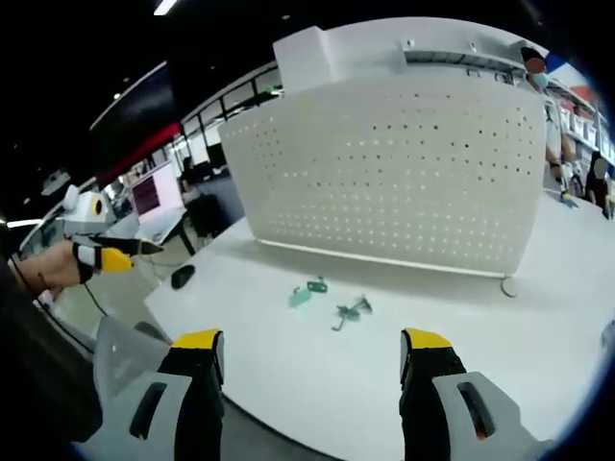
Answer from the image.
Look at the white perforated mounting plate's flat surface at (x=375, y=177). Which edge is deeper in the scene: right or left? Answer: Left.
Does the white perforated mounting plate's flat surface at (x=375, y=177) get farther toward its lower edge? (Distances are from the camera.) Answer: Yes.
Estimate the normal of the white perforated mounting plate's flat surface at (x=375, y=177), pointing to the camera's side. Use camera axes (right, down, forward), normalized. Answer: [-0.49, 0.52, -0.70]
